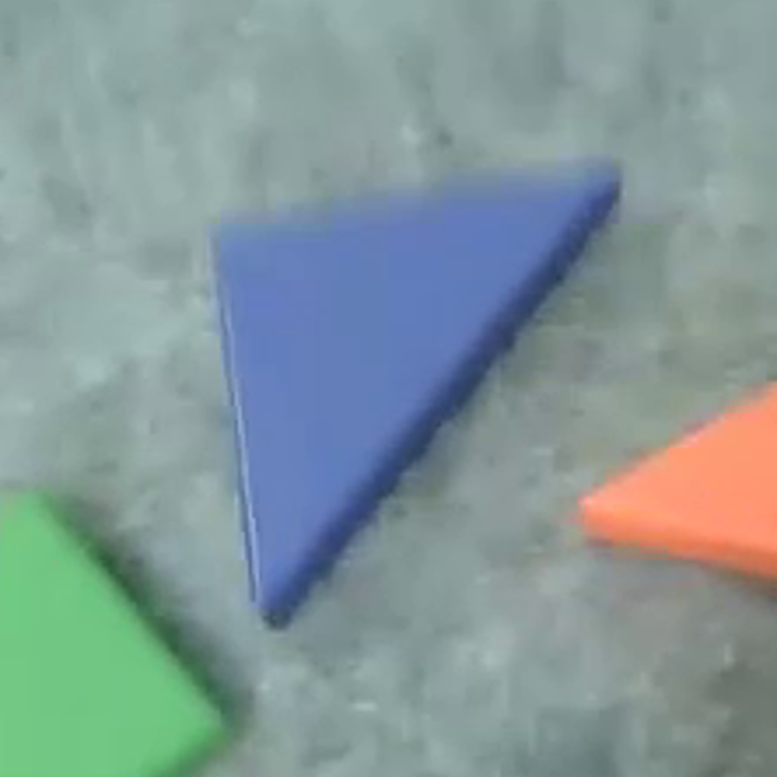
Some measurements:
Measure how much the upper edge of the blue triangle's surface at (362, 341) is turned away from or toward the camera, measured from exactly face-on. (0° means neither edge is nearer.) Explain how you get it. Normal (right, down, forward): (-0.11, -0.44, -0.89)
Result: 28 degrees away
